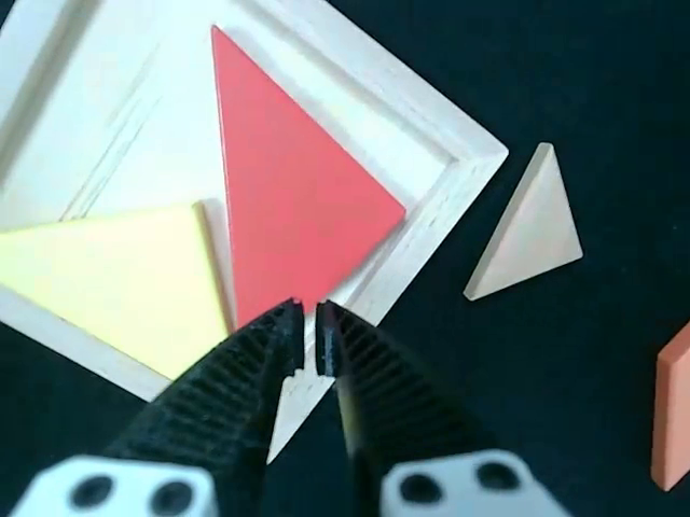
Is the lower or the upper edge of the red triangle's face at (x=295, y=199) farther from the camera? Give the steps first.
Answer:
Normal (right, down, forward): (0.07, 0.28, -0.96)
Result: lower
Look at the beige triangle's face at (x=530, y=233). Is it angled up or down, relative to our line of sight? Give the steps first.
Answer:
Normal (right, down, forward): (0.08, 0.26, -0.96)
Result: down
